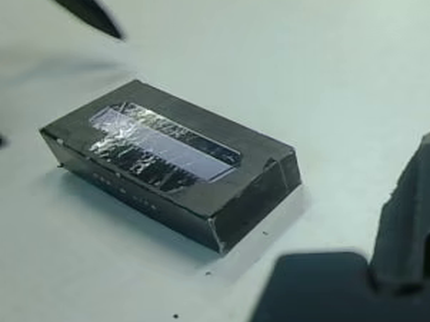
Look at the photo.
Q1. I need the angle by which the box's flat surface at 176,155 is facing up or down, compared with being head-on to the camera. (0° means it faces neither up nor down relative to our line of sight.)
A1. 49° up.

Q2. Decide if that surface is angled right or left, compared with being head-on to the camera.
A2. Left.

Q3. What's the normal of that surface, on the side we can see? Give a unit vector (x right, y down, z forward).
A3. x=-0.27, y=-0.71, z=-0.65

